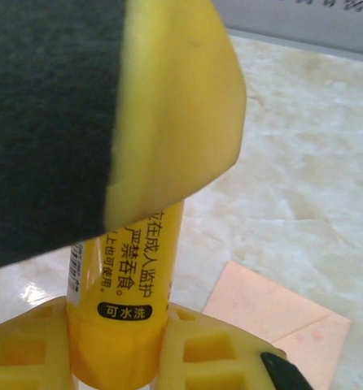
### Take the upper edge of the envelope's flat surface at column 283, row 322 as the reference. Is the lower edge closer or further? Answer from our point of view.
Closer.

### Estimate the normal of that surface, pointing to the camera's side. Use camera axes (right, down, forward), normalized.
x=0.05, y=-0.50, z=-0.86

